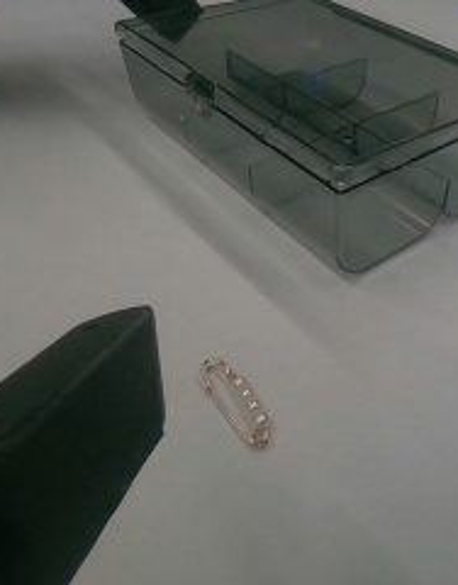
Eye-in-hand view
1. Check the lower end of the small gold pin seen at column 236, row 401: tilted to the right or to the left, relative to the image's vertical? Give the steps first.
Ends: lower column 267, row 444; upper column 205, row 359
Result: Right
